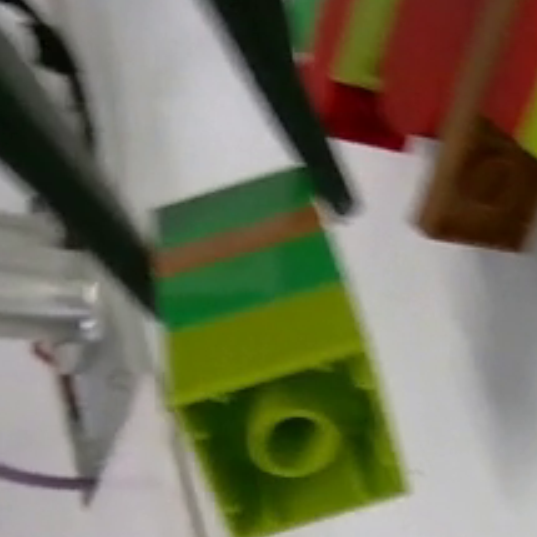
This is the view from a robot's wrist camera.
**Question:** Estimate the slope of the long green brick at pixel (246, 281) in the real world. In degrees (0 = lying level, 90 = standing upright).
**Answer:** 53°

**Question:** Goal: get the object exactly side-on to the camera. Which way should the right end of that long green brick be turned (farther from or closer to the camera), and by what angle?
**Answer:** Turn it farther from the camera by 4°

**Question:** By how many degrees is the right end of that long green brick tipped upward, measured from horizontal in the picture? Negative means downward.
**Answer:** 18

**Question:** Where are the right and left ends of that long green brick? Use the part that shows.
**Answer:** (333, 254) and (158, 310)

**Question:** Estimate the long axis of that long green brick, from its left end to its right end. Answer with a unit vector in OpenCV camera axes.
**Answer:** [0.95, -0.31, -0.04]

